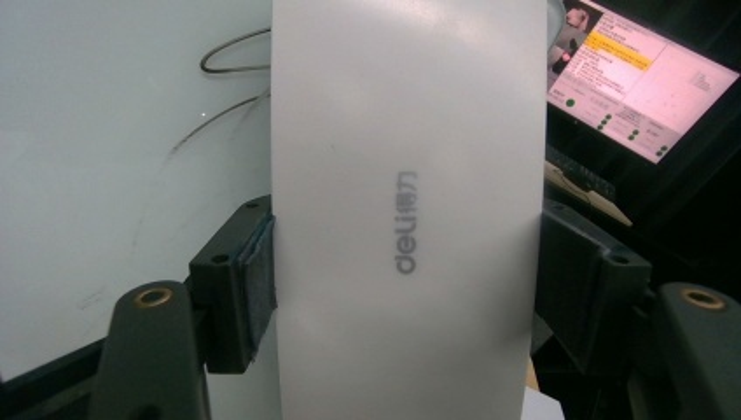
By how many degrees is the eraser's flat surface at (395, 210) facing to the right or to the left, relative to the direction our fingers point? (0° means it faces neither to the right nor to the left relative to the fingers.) 0 degrees
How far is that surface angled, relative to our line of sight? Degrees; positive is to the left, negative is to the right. -4
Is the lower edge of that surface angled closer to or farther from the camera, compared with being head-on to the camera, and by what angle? 6 degrees farther
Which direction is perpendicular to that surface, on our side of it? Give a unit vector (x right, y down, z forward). [0.01, 0.10, -1.00]
